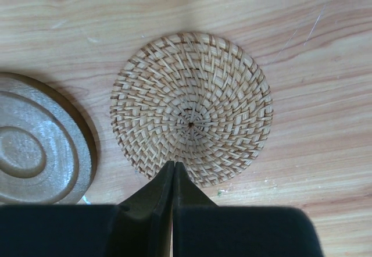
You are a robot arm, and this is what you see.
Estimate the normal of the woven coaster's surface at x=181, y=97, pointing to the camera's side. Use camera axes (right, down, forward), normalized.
(0.00, 0.34, -0.94)
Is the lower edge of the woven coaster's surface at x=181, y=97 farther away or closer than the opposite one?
Farther away.
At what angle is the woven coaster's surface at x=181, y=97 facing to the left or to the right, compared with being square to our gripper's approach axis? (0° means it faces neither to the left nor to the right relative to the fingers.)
To the left by 1 degree.
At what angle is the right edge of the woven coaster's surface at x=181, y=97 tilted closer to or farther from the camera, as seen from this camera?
Closer to the camera by 1 degree.
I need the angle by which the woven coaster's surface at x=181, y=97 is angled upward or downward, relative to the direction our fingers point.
Upward by 28 degrees.
